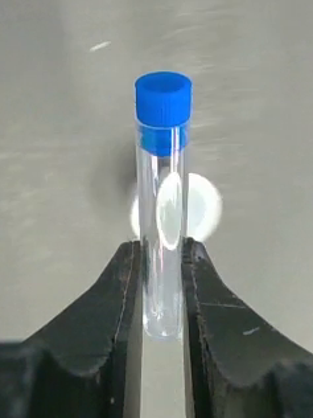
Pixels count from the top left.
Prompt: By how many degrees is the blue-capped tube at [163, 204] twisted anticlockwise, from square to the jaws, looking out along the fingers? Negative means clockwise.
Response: -1

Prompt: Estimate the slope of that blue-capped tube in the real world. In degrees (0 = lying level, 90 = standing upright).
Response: 14°.

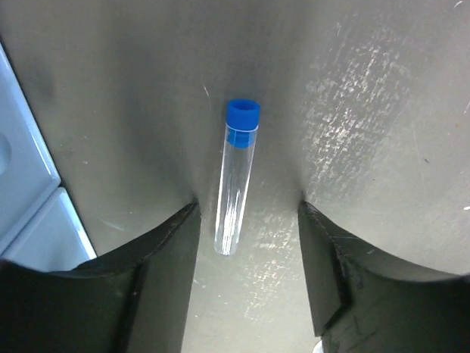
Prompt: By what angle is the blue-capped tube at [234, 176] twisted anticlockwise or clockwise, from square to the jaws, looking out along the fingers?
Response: Clockwise by 8°.

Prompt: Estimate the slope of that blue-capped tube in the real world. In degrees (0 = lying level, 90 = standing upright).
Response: 5°.

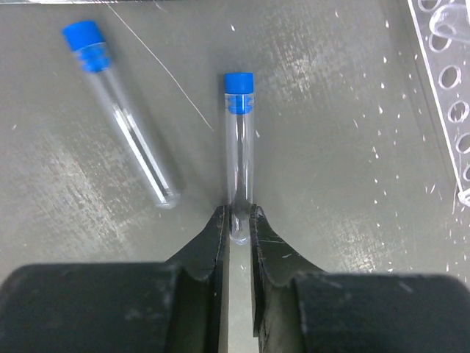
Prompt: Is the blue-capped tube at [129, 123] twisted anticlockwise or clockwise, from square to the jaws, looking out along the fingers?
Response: Anticlockwise.

